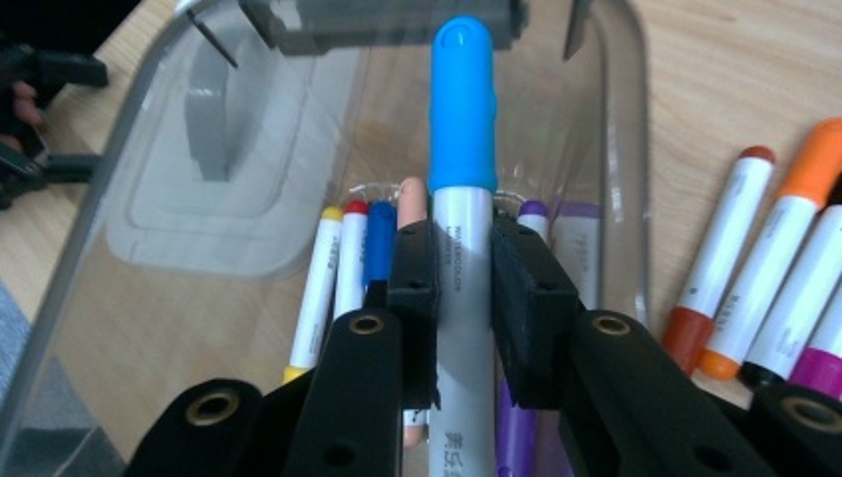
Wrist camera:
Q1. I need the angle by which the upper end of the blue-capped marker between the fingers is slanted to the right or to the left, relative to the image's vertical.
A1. 2 degrees to the right

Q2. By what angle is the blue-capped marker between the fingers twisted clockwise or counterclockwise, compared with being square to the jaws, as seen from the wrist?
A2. 2 degrees clockwise

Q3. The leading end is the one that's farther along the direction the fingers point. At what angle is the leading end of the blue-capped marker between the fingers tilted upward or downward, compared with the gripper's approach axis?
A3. 69 degrees upward

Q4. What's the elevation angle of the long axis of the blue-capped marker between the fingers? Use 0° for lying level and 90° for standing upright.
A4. 13 degrees

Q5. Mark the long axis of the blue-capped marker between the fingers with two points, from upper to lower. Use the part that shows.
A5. column 466, row 16 and column 460, row 192

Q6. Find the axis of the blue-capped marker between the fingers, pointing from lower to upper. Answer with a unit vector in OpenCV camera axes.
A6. x=0.04, y=-1.00, z=0.06

